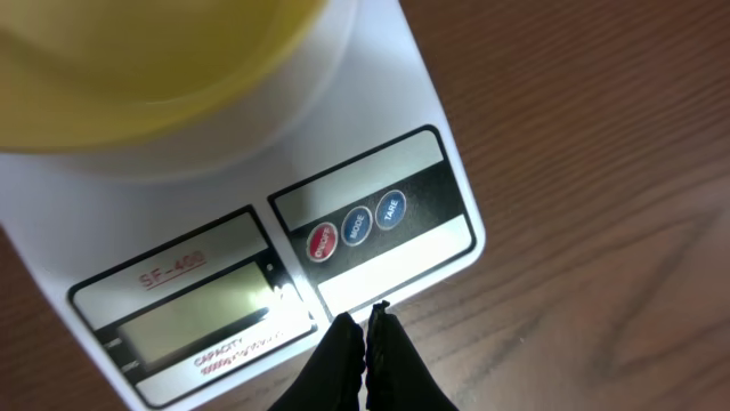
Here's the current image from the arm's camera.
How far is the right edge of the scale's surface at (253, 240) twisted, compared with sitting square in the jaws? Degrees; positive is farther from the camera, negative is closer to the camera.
13
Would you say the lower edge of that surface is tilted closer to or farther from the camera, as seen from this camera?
Farther
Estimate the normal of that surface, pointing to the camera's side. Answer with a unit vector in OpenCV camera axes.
(0.21, 0.17, -0.96)
